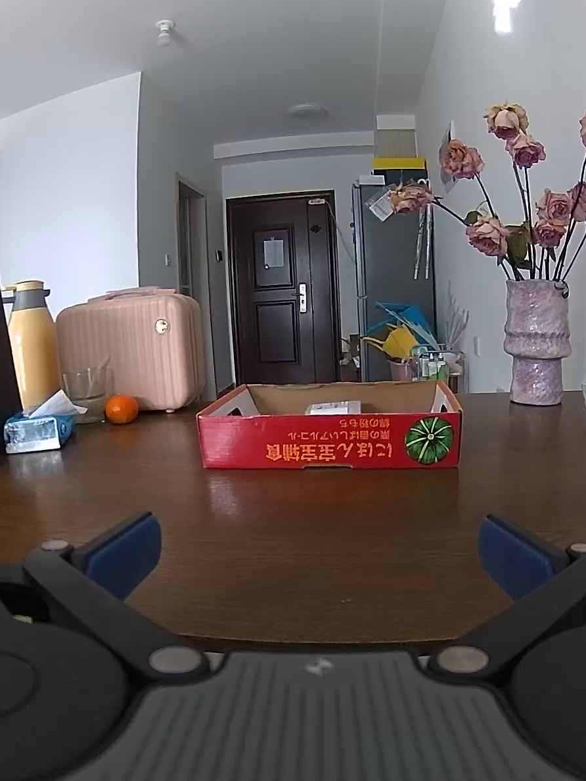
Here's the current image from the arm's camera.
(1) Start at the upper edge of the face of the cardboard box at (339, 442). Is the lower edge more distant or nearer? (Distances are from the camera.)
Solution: more distant
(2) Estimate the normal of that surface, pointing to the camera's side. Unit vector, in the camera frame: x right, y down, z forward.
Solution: [-0.17, 0.23, -0.96]
